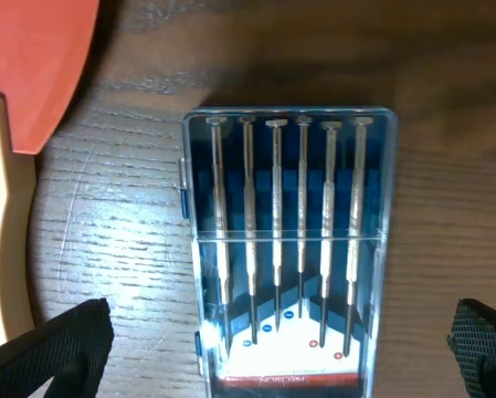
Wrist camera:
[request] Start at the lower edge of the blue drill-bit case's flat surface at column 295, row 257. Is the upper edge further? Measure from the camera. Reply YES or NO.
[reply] NO
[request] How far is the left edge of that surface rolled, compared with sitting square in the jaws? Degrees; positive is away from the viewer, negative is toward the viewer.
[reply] -2
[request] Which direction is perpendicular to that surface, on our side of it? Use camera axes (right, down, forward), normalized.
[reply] (-0.05, 0.35, -0.93)
